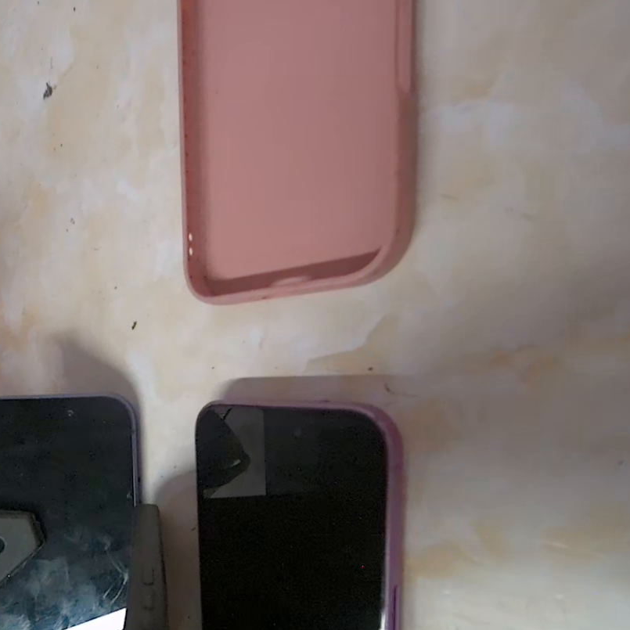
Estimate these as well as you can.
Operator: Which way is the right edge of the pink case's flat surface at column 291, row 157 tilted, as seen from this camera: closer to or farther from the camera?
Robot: Closer
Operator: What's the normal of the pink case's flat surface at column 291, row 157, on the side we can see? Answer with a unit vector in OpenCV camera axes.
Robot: x=-0.52, y=-0.04, z=-0.86
